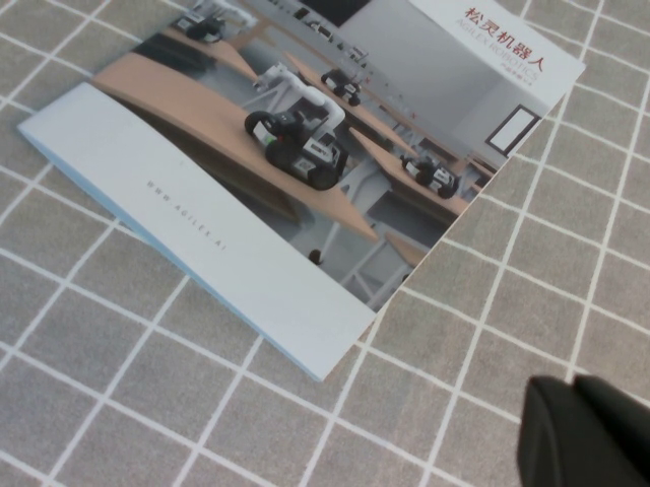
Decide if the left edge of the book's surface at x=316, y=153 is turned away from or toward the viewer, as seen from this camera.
toward
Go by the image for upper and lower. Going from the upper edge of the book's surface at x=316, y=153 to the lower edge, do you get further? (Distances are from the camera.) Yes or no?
no
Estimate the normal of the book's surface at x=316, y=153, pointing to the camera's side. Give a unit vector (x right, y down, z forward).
[0.18, -0.45, -0.87]
